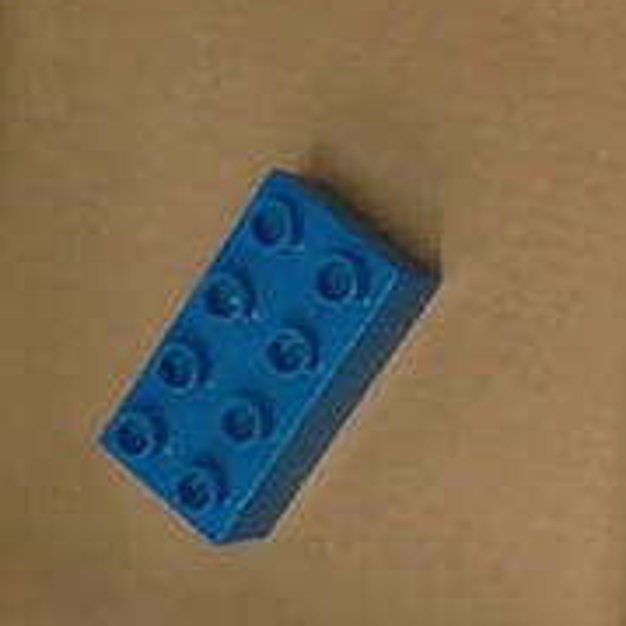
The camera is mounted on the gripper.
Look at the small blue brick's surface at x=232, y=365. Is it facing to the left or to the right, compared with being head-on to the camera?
To the left
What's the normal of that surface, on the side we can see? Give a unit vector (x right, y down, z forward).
x=-0.46, y=-0.05, z=-0.89
